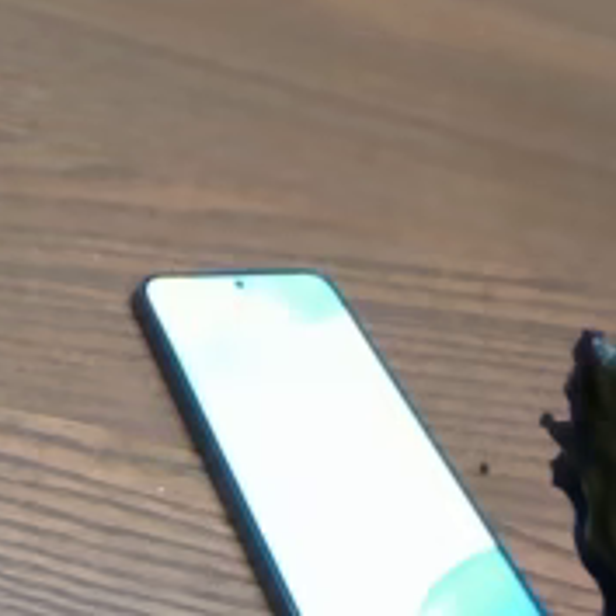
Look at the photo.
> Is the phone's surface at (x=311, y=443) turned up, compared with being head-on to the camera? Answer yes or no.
Yes.
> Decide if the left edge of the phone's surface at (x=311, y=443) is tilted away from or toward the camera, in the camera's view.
Toward the camera.
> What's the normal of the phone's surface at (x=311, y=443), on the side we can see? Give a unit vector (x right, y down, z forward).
[0.41, -0.66, -0.62]
